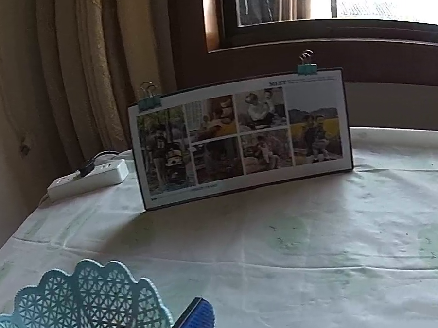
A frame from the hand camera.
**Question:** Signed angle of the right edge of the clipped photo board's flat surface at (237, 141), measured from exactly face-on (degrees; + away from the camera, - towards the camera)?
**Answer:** -1

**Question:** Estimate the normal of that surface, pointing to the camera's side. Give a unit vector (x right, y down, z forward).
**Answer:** [-0.08, 0.10, -0.99]

